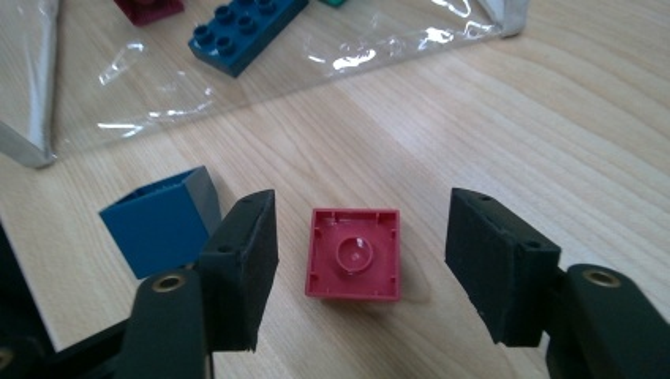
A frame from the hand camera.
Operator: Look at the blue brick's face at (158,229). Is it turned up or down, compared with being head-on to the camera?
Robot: down
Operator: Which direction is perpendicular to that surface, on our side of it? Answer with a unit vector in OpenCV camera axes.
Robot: (0.13, 0.27, -0.95)
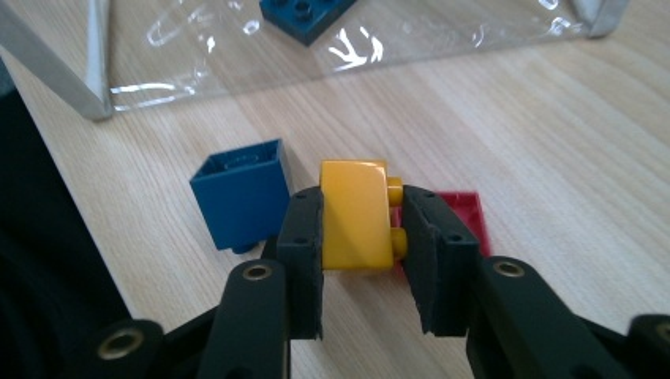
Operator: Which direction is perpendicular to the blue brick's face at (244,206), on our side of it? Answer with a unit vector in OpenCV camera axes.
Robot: (0.13, 0.38, -0.92)
